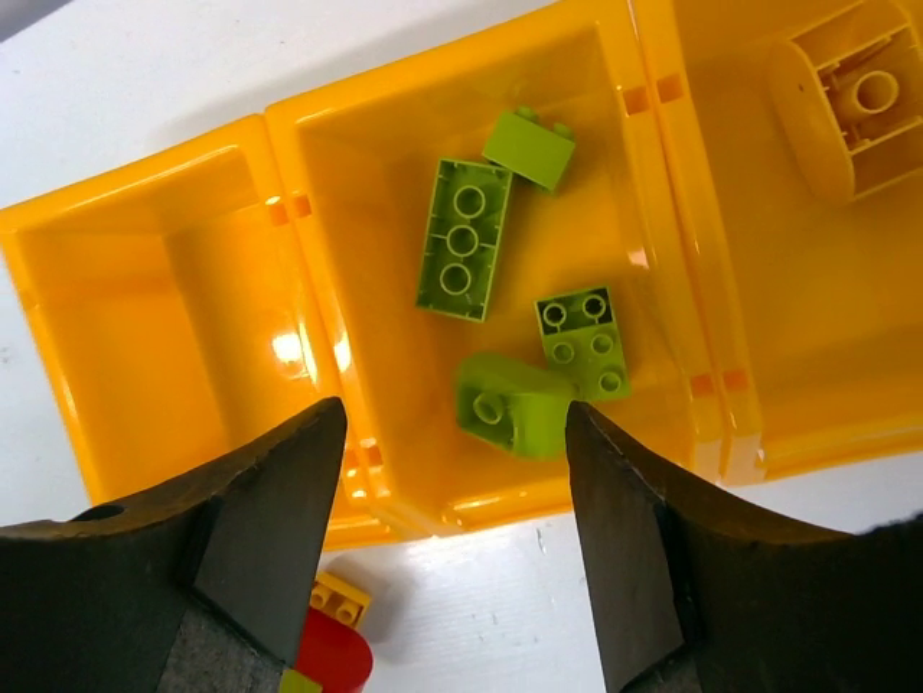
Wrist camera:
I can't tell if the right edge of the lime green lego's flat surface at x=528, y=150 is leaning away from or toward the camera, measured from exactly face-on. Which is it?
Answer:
Toward.
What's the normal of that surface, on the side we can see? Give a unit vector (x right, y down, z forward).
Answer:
[-0.37, 0.32, -0.87]
